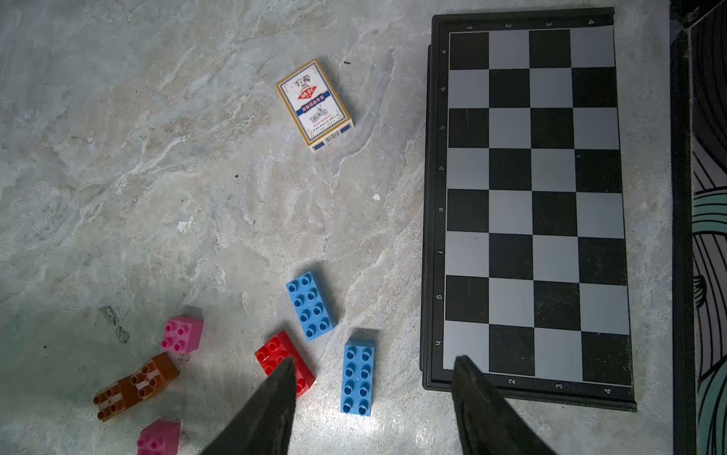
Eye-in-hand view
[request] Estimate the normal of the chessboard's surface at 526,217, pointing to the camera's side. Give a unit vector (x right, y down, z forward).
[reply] (-0.12, -0.09, -0.99)
